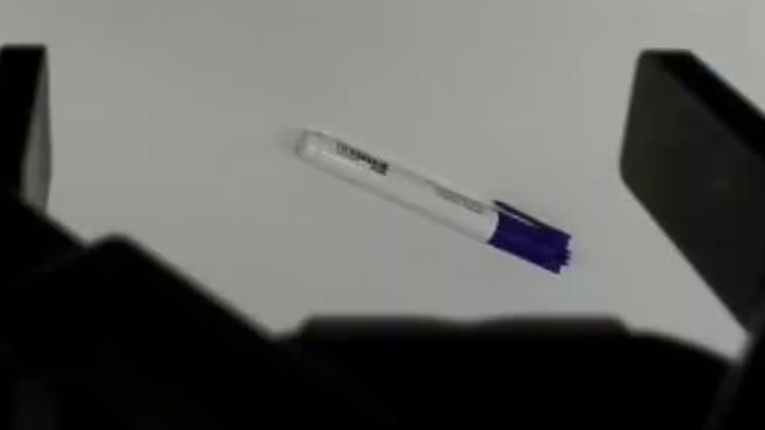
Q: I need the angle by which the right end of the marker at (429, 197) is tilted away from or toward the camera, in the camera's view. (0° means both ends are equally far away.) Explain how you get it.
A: Ends: right (570, 259); left (300, 141)
Axis, left to right (right, down, forward): [0.87, 0.36, 0.33]
Result: away by 21 degrees
